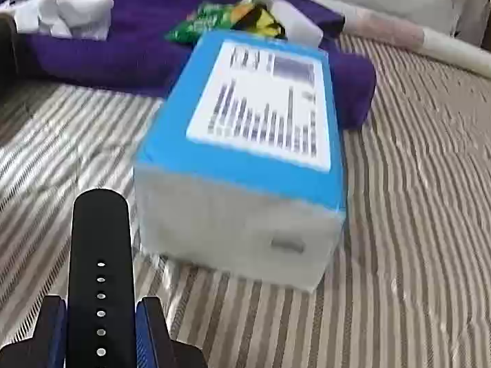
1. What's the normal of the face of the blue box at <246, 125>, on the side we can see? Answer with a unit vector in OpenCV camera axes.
x=0.16, y=-0.74, z=-0.65
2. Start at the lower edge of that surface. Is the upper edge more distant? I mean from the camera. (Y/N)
Y
